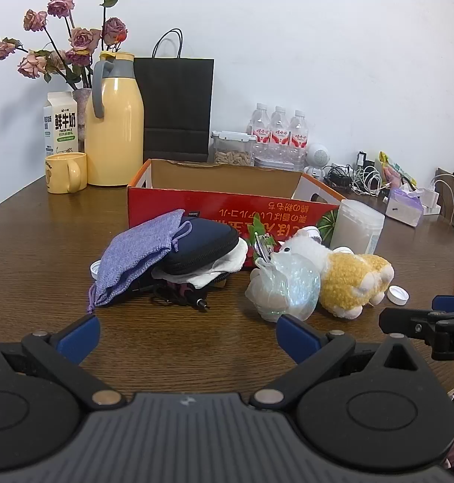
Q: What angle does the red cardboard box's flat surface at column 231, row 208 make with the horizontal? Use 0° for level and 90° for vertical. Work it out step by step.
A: Normal (right, down, forward): x=0.13, y=0.46, z=-0.88
Up: x=0.12, y=-0.90, z=-0.43
Result: 89 deg.
